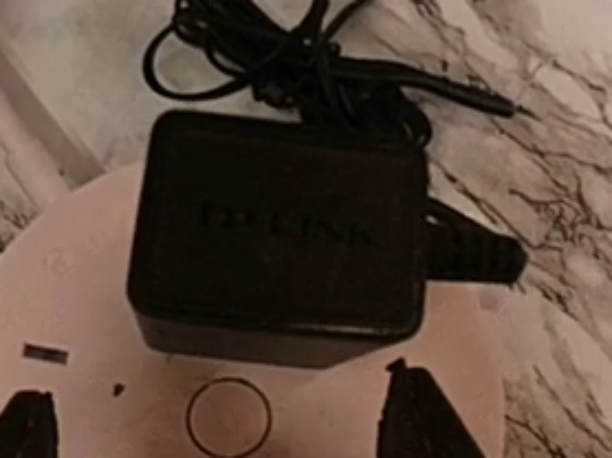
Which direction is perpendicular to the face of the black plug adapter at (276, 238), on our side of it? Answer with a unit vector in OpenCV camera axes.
x=0.16, y=-0.15, z=-0.98
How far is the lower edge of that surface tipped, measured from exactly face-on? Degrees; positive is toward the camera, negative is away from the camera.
8
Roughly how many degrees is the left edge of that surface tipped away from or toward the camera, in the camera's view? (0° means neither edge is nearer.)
toward by 7°
